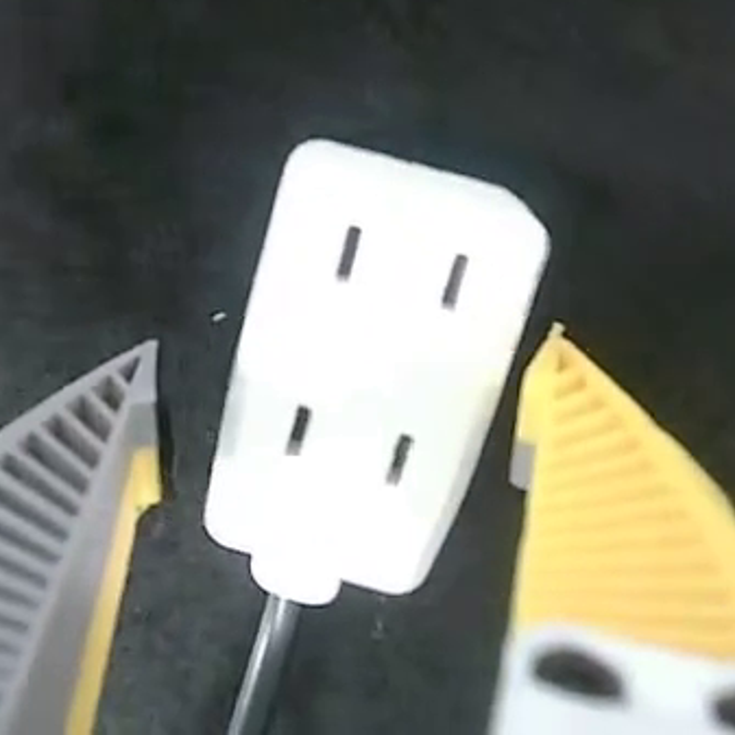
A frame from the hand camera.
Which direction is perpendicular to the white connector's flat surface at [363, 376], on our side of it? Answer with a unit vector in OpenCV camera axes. [0.02, 0.37, -0.93]
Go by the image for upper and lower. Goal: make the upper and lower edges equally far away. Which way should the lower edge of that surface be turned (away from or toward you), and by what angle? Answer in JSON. {"turn": "toward", "degrees": 22}
